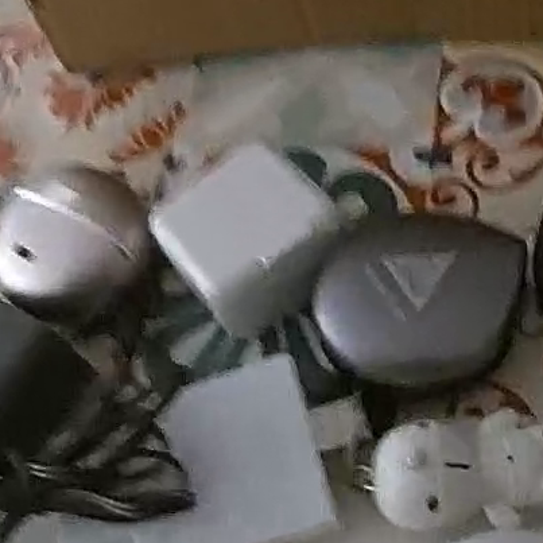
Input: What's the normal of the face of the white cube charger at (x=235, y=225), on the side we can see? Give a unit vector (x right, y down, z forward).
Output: [-0.28, -0.52, -0.81]
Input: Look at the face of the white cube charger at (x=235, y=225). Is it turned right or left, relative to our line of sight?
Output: left
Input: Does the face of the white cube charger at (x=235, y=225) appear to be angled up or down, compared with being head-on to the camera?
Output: up
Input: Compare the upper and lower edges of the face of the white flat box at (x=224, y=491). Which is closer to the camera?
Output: the lower edge
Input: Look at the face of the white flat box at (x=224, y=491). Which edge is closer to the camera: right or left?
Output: the right edge
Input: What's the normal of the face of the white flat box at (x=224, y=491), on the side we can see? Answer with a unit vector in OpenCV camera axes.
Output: [-0.28, -0.49, -0.83]
